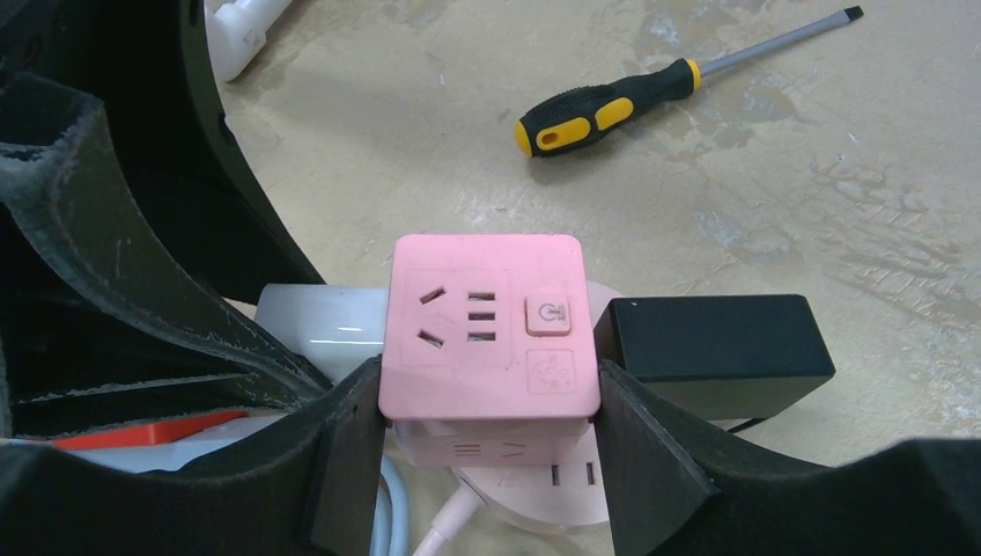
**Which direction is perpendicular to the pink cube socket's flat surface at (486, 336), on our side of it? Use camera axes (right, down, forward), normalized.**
x=0.00, y=-0.50, z=-0.87

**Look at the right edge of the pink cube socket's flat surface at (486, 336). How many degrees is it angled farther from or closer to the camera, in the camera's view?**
1 degree closer

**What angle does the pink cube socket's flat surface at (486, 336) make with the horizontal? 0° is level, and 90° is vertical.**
16 degrees

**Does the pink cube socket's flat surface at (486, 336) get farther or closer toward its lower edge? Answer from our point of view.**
closer

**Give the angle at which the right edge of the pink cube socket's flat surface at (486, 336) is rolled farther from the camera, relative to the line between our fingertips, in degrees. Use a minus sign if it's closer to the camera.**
0

